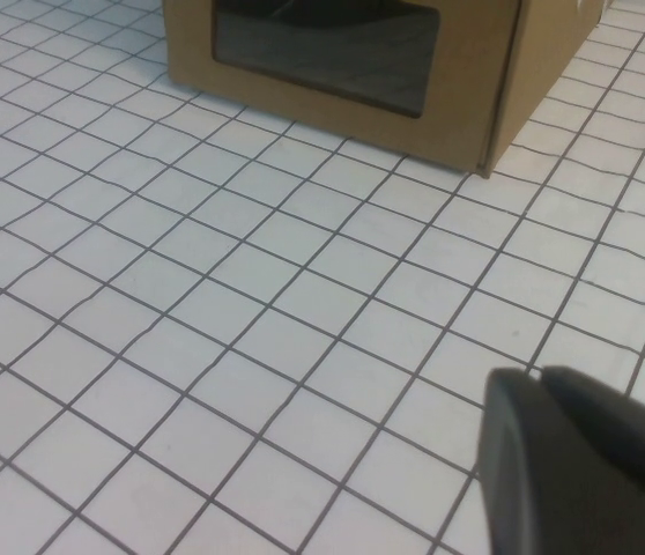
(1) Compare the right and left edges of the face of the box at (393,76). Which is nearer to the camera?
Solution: Right
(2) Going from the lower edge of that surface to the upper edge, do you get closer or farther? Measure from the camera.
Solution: Closer
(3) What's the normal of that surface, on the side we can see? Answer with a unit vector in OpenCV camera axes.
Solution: x=-0.51, y=0.55, z=-0.66
